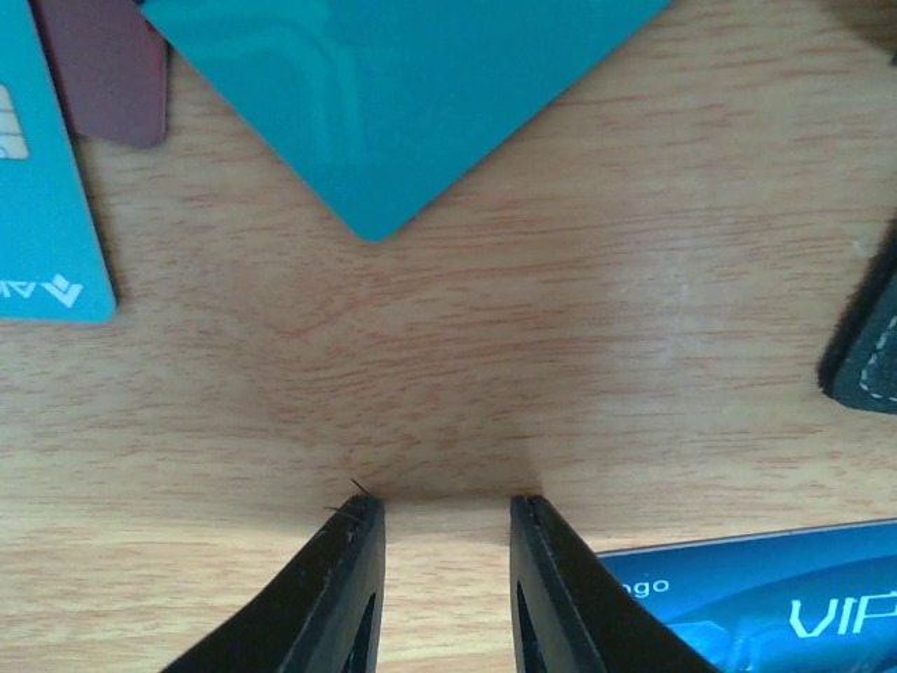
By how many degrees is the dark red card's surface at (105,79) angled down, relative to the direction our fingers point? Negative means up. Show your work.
Normal (right, down, forward): (-0.03, 0.52, -0.85)
Fingers: (0.01, -0.44, 0.90)
Result: 5
